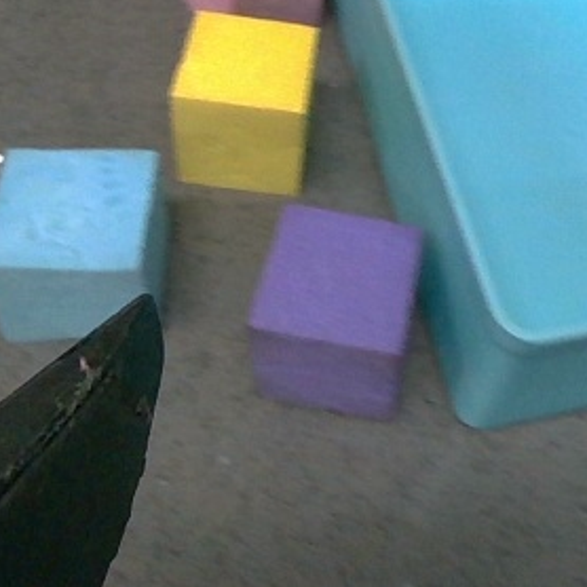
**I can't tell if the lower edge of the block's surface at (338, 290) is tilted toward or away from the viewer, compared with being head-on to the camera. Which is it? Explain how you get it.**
Normal (right, down, forward): [0.01, -0.50, -0.87]
Result: Toward the viewer

